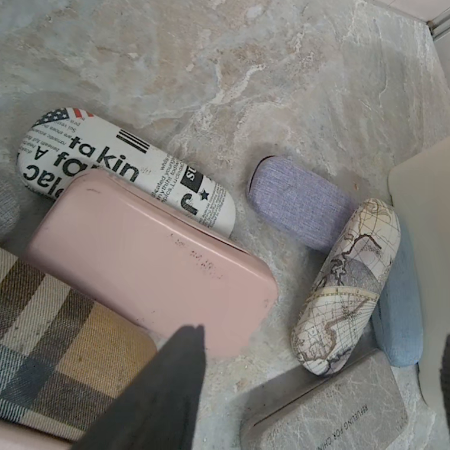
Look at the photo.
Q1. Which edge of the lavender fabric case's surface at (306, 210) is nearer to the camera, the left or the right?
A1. left

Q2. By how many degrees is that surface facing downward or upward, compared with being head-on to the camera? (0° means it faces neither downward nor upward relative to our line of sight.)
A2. down by 4 degrees

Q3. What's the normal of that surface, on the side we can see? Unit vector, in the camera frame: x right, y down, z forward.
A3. (0.38, 0.09, -0.92)

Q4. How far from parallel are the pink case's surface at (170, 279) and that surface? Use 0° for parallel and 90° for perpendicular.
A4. 16 degrees

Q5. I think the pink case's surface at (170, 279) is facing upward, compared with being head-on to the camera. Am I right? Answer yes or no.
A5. no

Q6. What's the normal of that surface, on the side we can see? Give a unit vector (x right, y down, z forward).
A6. (0.22, 0.33, -0.92)

